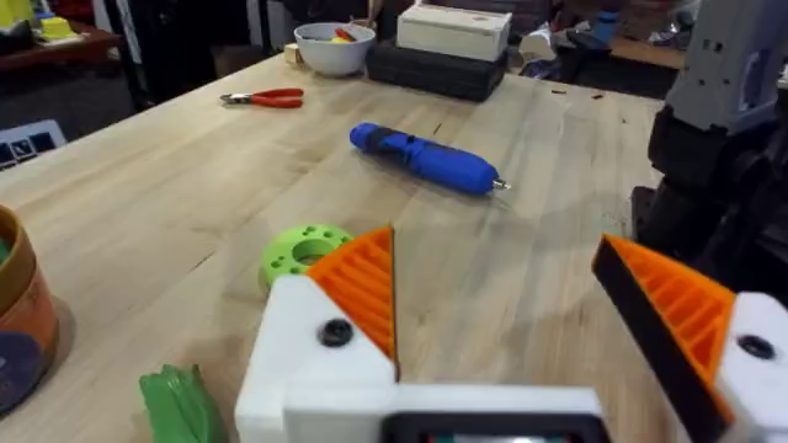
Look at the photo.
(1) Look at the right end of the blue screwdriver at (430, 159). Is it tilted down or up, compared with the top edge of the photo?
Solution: down
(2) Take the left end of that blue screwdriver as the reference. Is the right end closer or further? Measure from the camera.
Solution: closer
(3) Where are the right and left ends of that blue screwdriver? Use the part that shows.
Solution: (509, 190) and (351, 128)
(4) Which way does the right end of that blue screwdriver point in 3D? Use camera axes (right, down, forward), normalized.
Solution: [0.79, 0.39, -0.47]
